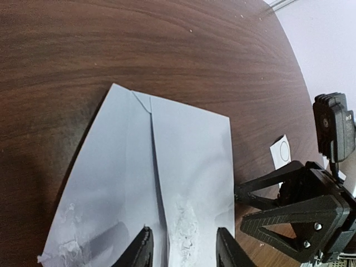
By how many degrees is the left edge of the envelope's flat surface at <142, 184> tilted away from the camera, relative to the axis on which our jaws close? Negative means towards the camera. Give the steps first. Normal (right, down, forward): [0.57, -0.23, -0.79]
Line between the fingertips: [1.00, 0.00, -0.04]
Result: -37
